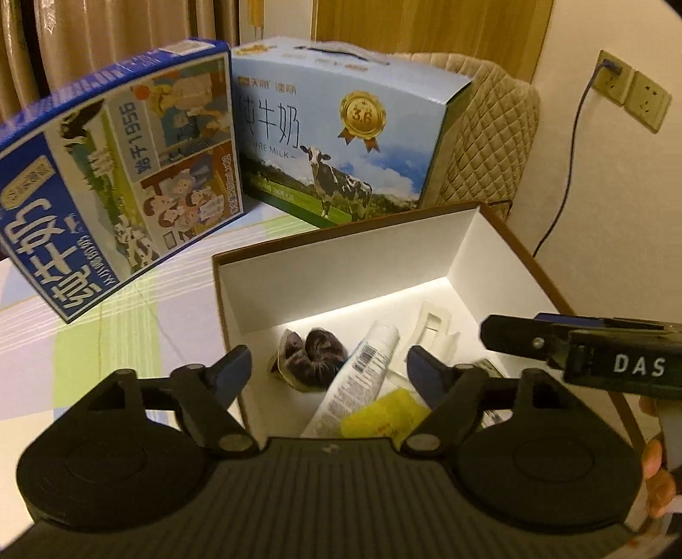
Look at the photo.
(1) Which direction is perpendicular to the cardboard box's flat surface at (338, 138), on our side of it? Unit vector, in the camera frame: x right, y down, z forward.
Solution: [-0.51, 0.64, -0.57]
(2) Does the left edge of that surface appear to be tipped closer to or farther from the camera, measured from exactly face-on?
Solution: Farther
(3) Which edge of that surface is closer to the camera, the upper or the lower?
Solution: Upper
